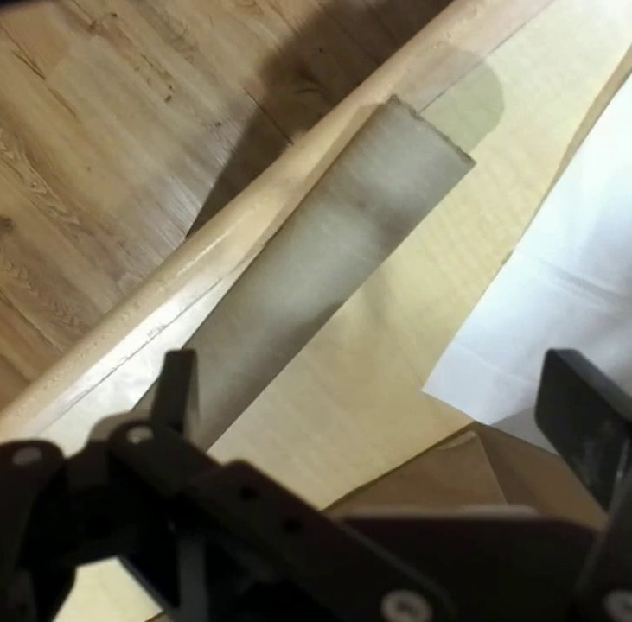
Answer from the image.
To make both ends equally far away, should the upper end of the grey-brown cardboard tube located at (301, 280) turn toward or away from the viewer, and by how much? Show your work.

Ends: upper (431, 125); lower (177, 427)
Axis, lower to upper (right, down, forward): [0.58, -0.65, -0.49]
Result: Turn it away from the viewer by 31 deg

